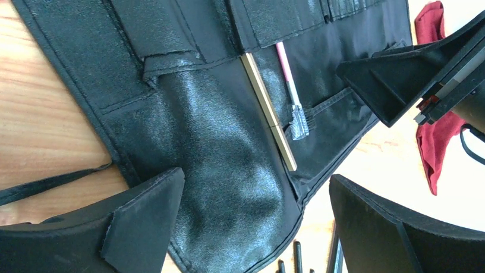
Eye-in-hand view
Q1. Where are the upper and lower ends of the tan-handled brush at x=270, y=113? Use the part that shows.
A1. x=245, y=53 and x=293, y=171

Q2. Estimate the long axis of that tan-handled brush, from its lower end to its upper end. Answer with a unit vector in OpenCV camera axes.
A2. x=-0.40, y=-0.86, z=-0.30

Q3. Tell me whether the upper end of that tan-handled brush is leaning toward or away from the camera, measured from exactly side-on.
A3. toward the camera

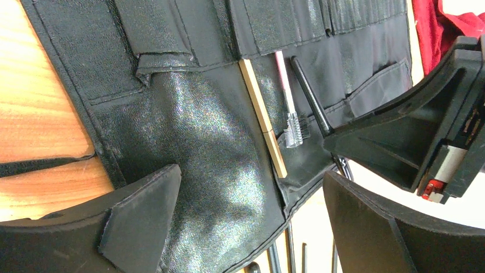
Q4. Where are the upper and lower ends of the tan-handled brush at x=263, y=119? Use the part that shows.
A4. x=243, y=59 and x=283, y=177

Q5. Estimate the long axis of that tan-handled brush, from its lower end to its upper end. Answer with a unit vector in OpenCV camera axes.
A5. x=-0.34, y=-0.91, z=-0.22

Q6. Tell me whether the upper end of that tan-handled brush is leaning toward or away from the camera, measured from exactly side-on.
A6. toward the camera

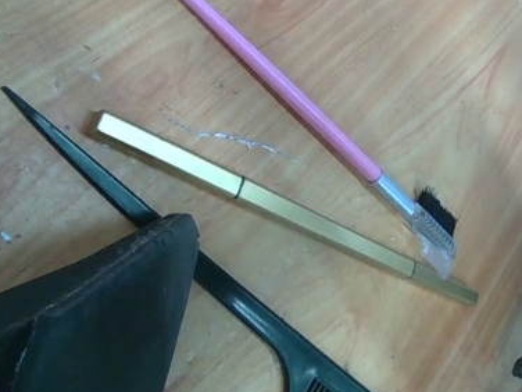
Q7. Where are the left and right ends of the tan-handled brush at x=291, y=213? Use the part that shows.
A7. x=98, y=119 and x=476, y=301

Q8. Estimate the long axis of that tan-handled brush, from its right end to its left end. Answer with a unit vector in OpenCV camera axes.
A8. x=-0.77, y=-0.38, z=-0.51

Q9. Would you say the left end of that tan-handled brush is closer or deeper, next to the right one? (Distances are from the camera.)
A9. closer

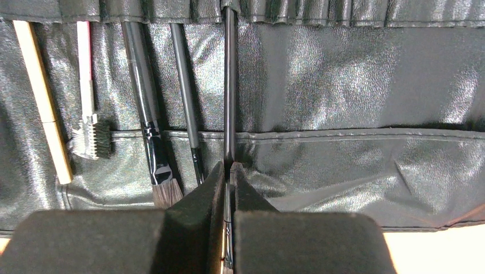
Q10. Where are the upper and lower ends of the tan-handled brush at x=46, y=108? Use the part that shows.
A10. x=21, y=21 and x=67, y=183

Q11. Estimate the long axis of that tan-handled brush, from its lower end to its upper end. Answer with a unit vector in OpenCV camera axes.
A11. x=-0.02, y=-0.95, z=-0.33

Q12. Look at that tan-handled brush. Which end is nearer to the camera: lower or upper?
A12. the upper end

